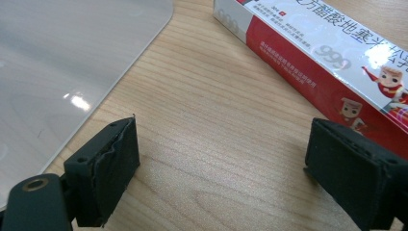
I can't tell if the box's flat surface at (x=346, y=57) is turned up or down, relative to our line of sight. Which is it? Up
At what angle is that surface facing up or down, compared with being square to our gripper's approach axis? Up by 45°
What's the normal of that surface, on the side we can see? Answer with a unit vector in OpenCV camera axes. x=-0.04, y=-0.47, z=-0.88
